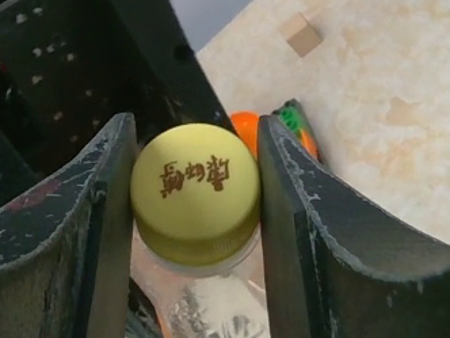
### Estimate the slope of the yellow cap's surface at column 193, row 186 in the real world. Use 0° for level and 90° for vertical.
42 deg

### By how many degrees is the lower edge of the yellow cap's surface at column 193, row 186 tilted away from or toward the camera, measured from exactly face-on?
20 deg toward

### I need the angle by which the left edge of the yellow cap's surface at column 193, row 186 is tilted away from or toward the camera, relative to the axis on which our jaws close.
0 deg

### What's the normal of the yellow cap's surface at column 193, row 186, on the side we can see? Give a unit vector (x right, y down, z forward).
(0.03, -0.38, -0.93)

